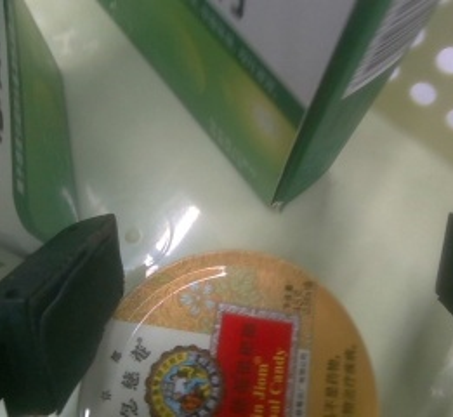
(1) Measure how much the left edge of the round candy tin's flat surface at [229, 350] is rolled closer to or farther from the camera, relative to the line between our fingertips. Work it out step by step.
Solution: Normal (right, down, forward): [0.07, -0.28, -0.96]
Line between the fingertips: [1.00, 0.00, -0.04]
Result: Closer to the camera by 6 degrees.
